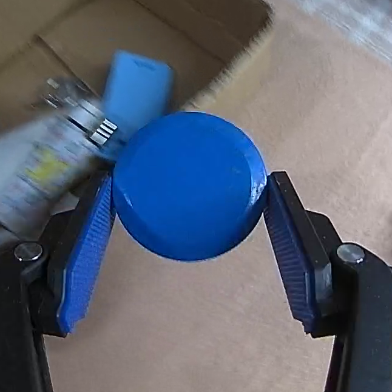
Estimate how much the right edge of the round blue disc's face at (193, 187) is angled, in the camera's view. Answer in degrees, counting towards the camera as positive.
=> 1
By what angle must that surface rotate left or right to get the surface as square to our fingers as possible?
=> turn it 2° right
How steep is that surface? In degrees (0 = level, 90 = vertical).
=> 10°
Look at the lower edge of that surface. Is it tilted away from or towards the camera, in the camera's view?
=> towards
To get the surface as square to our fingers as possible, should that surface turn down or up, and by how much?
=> turn it 40° down
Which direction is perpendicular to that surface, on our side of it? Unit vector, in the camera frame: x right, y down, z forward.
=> x=0.00, y=-0.15, z=-0.99
